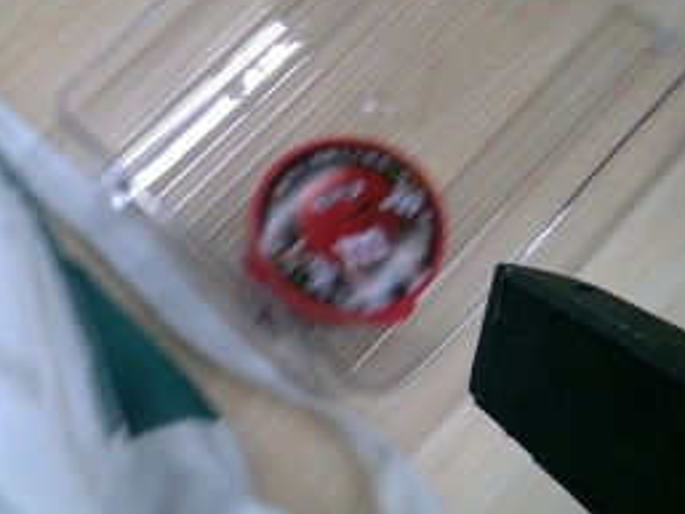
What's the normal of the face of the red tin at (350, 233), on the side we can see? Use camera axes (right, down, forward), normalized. x=0.15, y=-0.24, z=-0.96
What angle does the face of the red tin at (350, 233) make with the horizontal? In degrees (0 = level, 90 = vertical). 5 degrees
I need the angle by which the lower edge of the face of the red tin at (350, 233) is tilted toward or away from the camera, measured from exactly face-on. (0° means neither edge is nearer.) toward by 16 degrees
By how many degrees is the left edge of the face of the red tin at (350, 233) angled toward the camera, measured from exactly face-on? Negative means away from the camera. 10
